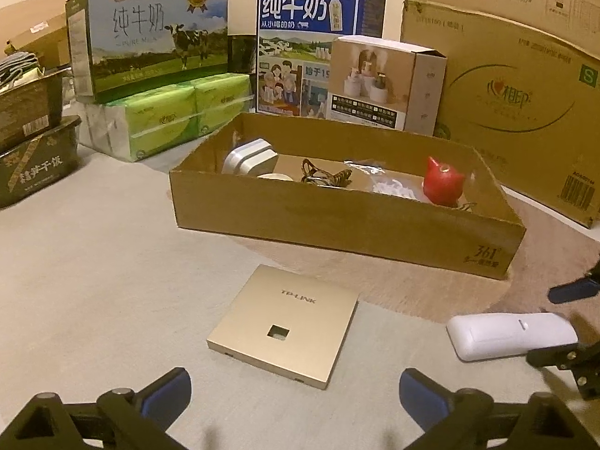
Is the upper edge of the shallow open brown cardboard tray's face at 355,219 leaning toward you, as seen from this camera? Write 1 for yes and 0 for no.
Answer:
1
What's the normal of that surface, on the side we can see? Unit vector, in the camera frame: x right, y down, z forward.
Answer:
x=-0.17, y=0.55, z=-0.82
